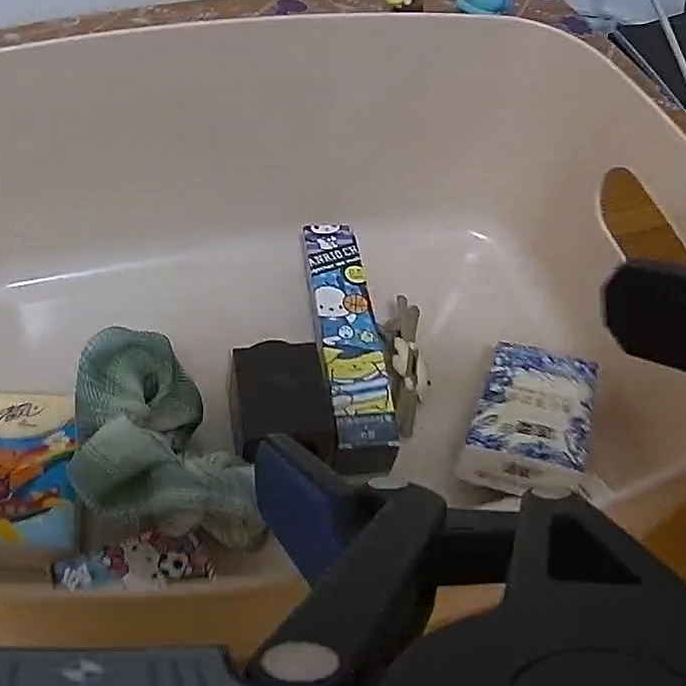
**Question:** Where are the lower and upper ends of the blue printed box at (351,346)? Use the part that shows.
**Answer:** (372,471) and (326,221)

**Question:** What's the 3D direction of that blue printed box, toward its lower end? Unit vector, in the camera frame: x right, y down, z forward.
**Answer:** [0.15, 0.80, -0.58]

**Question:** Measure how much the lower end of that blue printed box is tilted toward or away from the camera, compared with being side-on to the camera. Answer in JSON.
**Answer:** {"direction": "toward", "degrees": 37}

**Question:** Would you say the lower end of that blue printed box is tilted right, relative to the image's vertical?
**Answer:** yes

